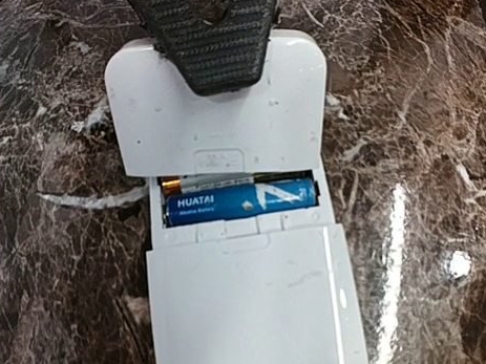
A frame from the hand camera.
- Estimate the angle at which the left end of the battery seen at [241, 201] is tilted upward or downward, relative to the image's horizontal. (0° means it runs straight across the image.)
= 9° down.
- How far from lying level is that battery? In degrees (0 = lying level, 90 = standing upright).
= 2°.
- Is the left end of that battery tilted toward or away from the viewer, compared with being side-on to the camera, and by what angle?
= 4° away.
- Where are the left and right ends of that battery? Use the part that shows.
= [166, 213] and [316, 191]
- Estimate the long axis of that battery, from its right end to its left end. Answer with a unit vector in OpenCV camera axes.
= [-0.99, 0.15, 0.05]
